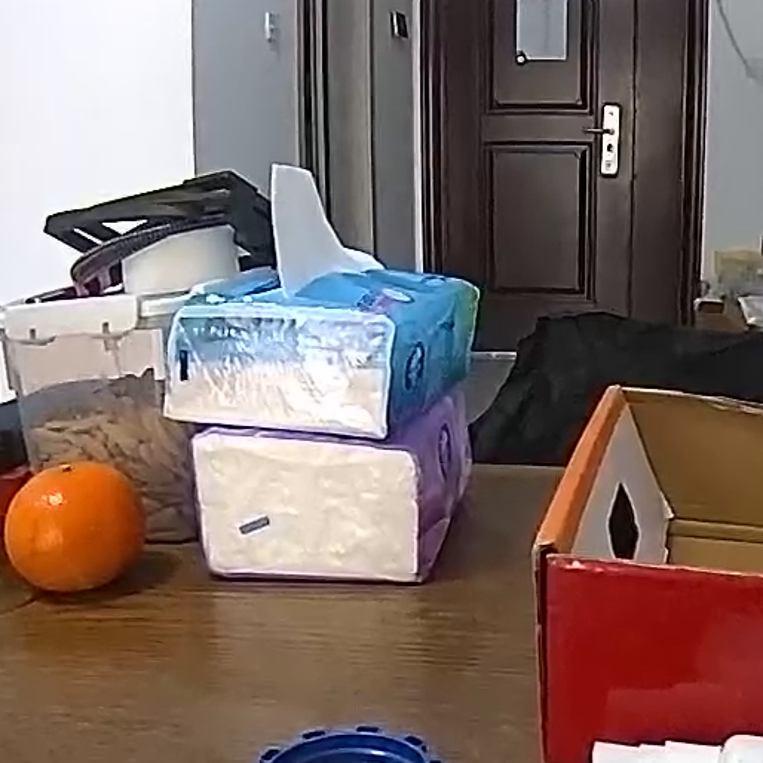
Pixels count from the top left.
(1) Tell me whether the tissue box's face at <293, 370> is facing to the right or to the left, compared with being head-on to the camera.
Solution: Left.
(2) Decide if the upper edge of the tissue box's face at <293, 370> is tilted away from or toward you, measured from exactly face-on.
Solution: Toward.
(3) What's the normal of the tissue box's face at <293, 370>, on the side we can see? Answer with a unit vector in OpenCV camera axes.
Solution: (-0.31, 0.13, -0.94)
